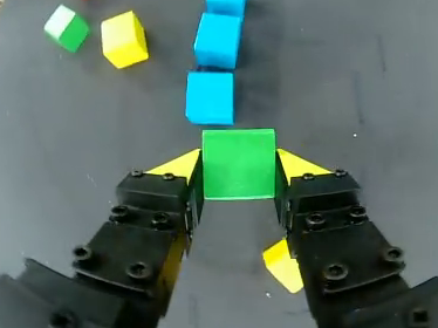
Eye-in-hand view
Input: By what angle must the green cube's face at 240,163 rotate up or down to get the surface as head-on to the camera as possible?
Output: turn it up by 2 degrees
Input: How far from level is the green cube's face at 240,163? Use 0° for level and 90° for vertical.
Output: 3 degrees
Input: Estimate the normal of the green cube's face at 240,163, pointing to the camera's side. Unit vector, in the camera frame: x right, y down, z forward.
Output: [-0.06, 0.04, -1.00]
